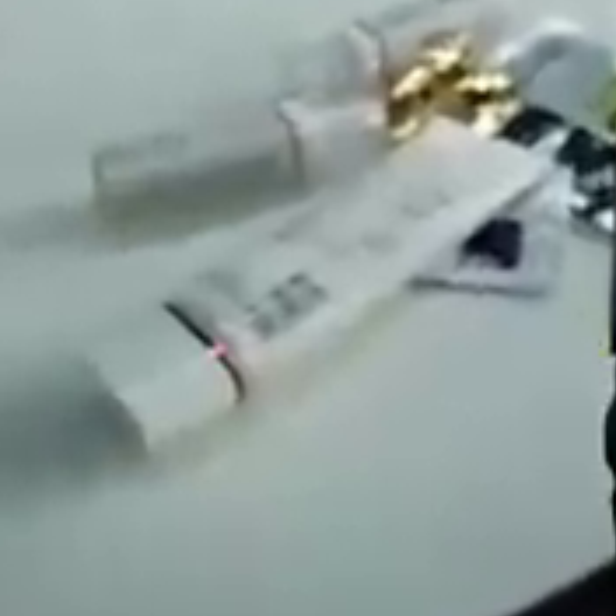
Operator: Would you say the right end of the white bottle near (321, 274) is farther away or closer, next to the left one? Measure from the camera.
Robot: Farther away
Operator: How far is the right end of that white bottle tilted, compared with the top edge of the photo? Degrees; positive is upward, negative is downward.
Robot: 35
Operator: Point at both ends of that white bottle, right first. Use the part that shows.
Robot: (511, 122) and (114, 401)
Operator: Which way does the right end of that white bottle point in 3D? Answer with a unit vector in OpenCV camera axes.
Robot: [0.72, -0.53, 0.45]
